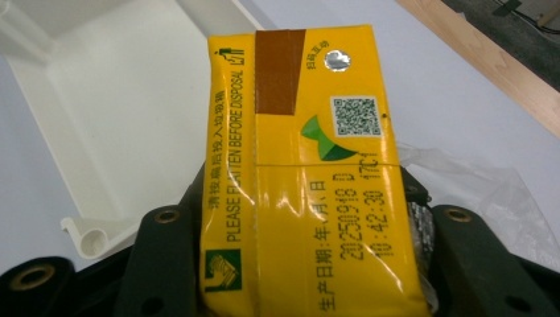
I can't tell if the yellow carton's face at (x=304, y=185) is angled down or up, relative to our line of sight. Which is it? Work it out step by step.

Normal (right, down, forward): [-0.07, -0.32, -0.95]
Result: up

